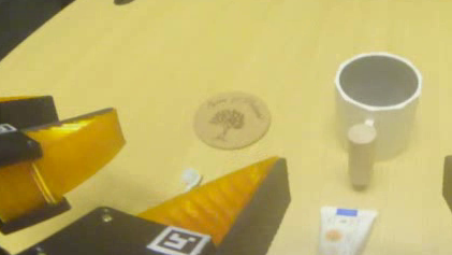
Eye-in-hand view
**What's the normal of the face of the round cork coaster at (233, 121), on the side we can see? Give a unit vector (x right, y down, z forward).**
[-0.26, -0.56, -0.79]

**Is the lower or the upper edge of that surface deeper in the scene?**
upper

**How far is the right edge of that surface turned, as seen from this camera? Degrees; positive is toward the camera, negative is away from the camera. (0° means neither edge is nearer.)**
17

